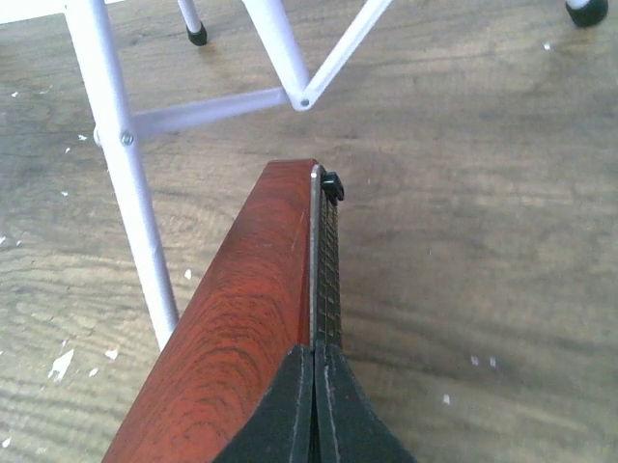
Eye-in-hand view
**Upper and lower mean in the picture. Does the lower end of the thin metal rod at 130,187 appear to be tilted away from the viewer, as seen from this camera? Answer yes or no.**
Yes.

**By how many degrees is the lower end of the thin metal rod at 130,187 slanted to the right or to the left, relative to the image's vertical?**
Right by 15 deg.

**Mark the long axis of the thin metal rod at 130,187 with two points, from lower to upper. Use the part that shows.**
173,344 and 81,0

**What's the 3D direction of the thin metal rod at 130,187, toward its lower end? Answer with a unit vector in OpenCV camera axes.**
x=0.01, y=0.86, z=0.51

